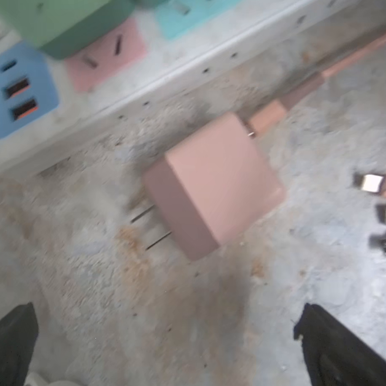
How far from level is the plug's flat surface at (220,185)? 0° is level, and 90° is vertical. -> 8°
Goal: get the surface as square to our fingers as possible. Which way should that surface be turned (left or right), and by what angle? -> turn it right by 6°
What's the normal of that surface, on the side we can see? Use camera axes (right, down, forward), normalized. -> x=0.01, y=0.01, z=-1.00
